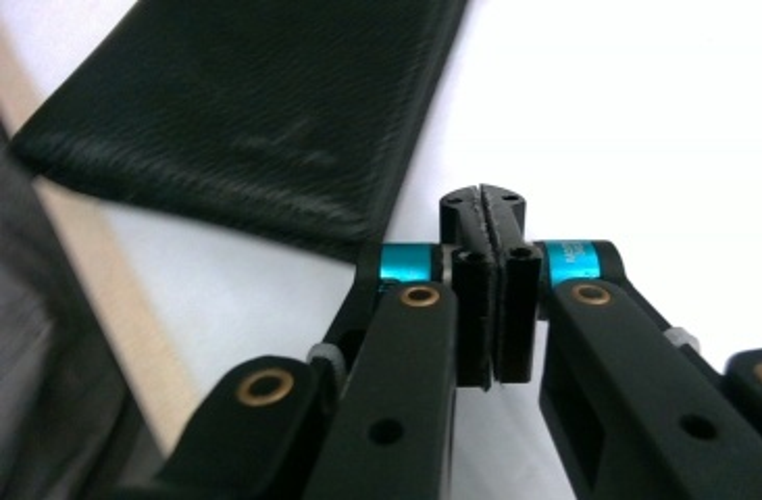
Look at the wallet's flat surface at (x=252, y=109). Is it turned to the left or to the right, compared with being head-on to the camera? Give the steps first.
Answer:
Normal (right, down, forward): x=-0.08, y=-0.42, z=-0.90
Result: left
